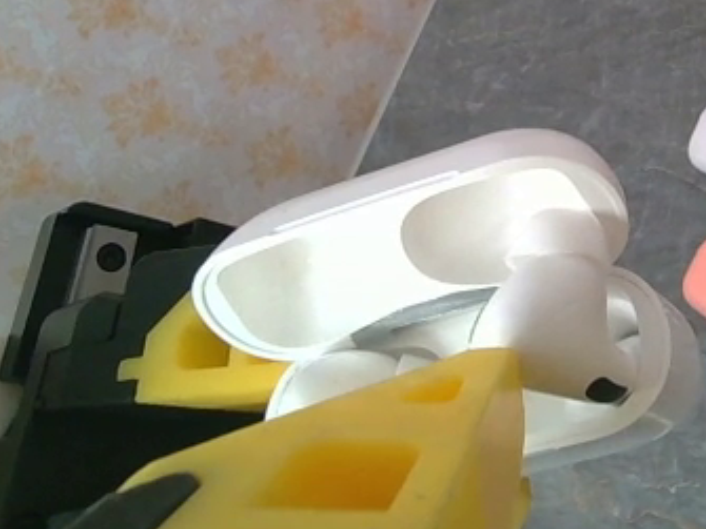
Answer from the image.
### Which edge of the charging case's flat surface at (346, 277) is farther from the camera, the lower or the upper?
lower

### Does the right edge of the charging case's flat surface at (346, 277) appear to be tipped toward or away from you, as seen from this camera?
toward

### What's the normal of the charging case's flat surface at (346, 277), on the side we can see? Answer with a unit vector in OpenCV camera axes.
(-0.29, 0.59, -0.75)

